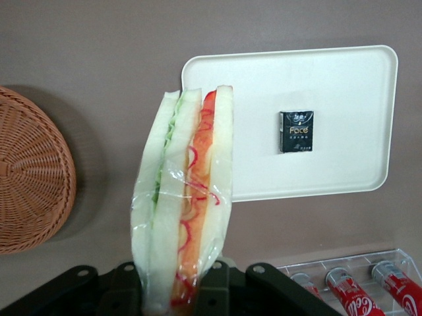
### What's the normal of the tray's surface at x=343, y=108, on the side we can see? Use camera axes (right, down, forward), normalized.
[0.04, 0.22, -0.97]

